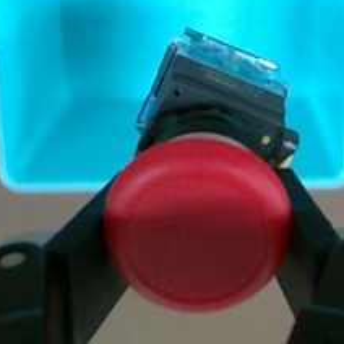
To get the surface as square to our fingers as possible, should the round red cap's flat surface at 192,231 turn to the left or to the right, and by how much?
0°
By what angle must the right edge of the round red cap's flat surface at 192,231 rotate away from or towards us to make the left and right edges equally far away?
turn it 5° away from us
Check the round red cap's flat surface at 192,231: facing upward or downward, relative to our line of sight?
down
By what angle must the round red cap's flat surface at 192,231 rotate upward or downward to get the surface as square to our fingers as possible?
turn it 1° up
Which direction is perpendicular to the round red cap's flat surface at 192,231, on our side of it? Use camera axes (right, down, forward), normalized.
x=-0.10, y=0.42, z=-0.90
